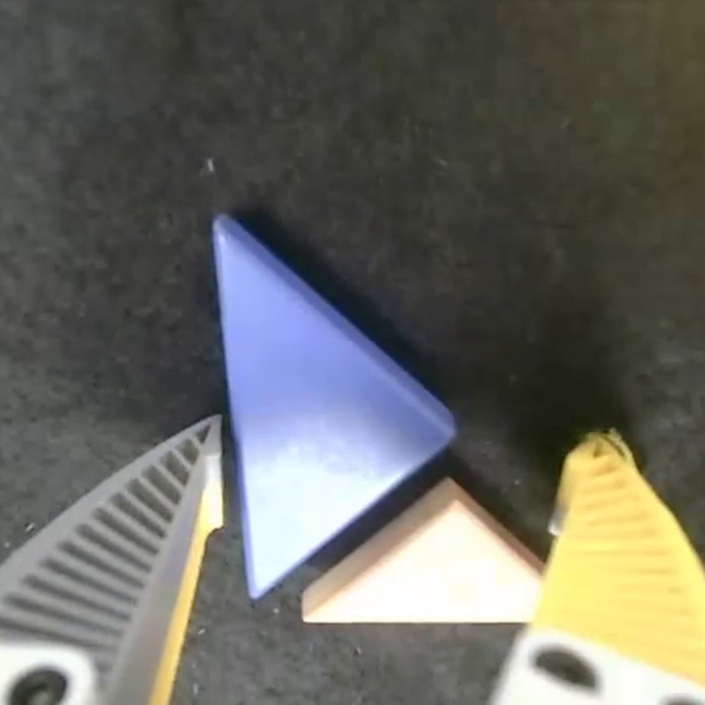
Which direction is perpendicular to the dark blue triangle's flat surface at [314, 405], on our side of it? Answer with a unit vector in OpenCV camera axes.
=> [0.05, 0.38, -0.92]
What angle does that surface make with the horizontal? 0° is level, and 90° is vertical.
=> 2 deg.
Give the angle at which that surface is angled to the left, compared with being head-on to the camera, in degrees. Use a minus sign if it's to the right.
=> 0
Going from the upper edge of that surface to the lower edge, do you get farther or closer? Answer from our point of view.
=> Farther.
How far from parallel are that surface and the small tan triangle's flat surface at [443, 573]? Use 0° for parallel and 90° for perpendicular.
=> 4 deg.
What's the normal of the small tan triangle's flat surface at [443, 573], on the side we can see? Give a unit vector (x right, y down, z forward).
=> [0.09, 0.44, -0.90]
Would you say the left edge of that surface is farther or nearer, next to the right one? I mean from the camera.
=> Nearer.
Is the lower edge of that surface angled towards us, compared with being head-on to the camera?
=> Nope.
